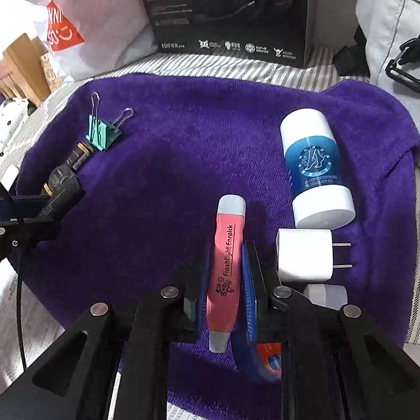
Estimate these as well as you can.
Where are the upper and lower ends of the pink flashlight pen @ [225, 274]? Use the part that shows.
[232, 194] and [217, 353]
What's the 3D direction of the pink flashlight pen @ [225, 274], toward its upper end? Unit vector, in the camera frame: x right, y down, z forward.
(0.13, -0.91, 0.40)
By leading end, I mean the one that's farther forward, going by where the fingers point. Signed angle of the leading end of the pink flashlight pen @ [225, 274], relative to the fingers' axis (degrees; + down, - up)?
-46
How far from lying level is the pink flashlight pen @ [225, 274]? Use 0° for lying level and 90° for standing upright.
1 degree.
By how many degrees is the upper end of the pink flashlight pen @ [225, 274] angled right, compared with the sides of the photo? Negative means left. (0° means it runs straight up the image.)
6
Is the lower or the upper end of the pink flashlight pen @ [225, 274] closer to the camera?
Lower.
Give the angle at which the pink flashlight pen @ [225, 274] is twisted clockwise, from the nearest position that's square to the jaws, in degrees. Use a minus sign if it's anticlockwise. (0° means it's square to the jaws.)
7
